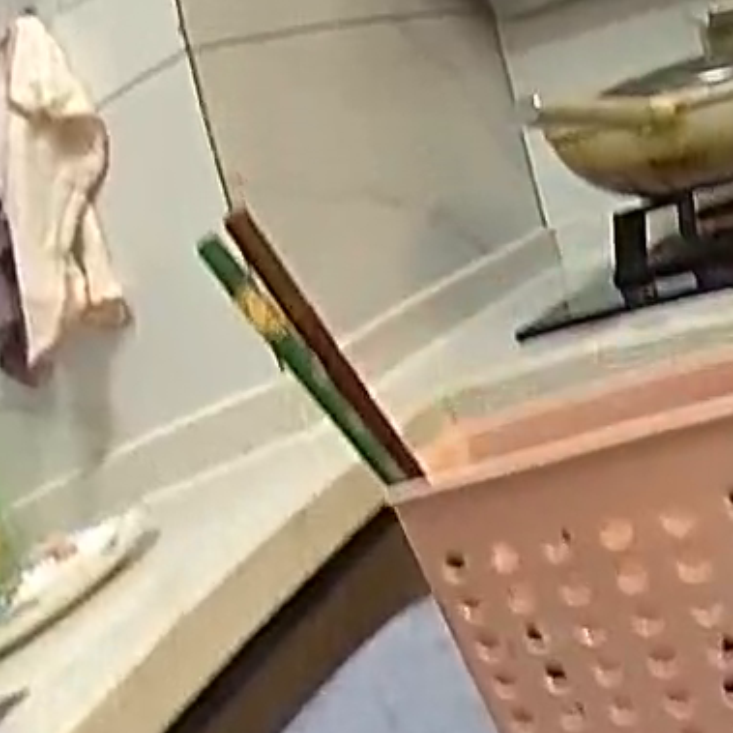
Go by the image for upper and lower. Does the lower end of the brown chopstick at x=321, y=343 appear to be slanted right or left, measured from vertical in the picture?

right

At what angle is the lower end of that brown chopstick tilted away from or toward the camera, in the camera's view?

toward the camera by 2°

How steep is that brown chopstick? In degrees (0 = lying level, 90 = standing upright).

75°

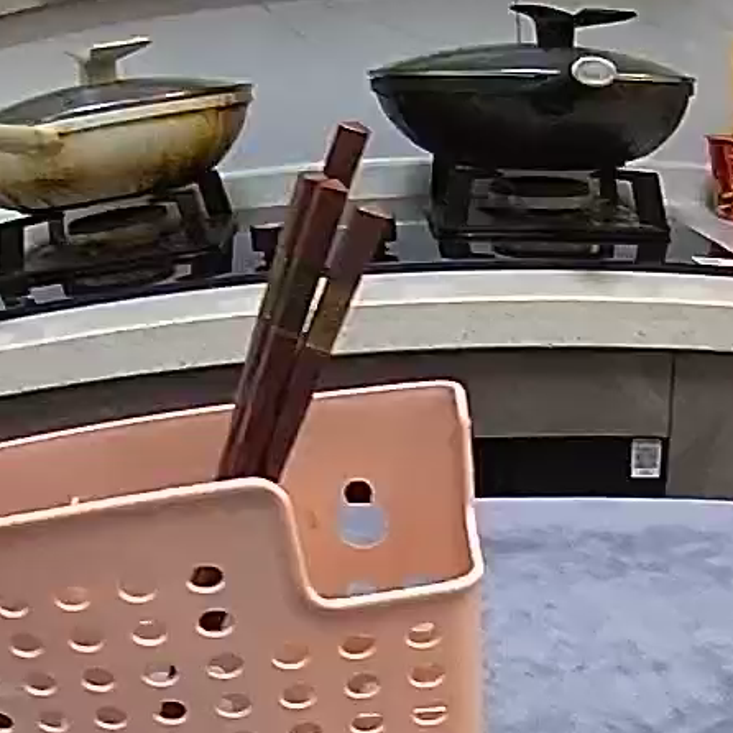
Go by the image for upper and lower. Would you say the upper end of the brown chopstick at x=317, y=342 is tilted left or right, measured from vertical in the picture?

right

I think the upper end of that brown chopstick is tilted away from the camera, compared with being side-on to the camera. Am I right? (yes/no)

no

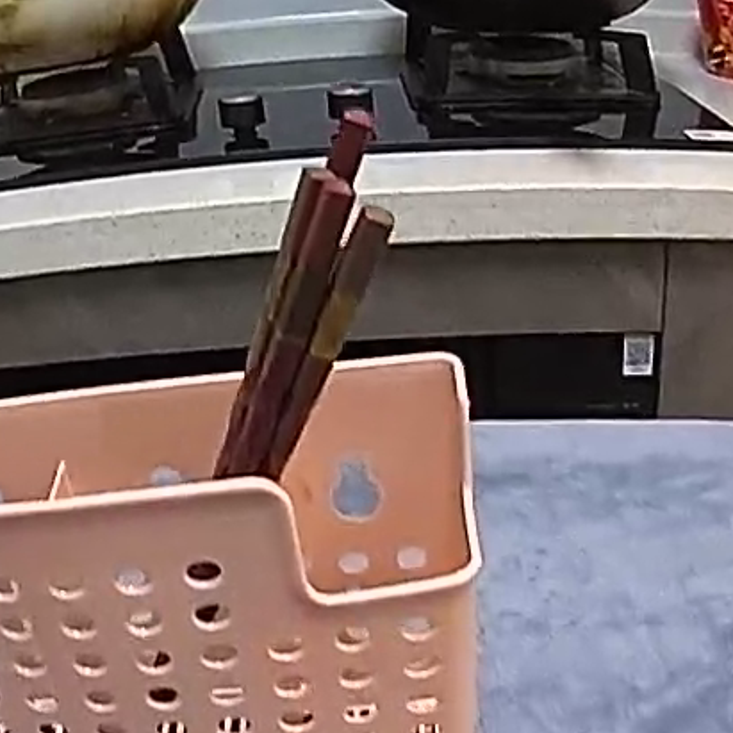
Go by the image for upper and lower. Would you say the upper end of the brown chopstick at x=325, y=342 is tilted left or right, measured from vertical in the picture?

right

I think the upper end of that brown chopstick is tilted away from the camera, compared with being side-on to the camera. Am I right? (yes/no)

no

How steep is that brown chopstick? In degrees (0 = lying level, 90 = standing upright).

64°

